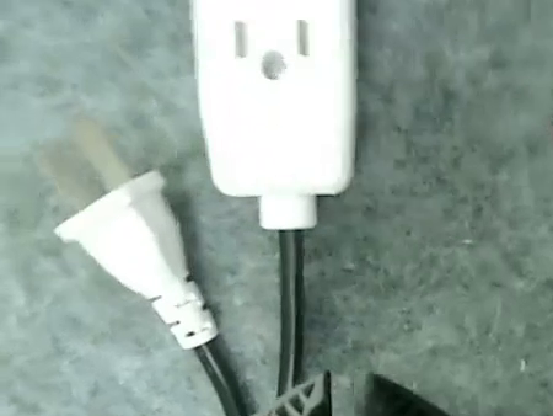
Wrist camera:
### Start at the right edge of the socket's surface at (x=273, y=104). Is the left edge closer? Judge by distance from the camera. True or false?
False.

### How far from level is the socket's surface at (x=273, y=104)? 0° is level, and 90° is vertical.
8 deg.

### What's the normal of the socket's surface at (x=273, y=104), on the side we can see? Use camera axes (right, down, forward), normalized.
[-0.21, 0.14, -0.97]

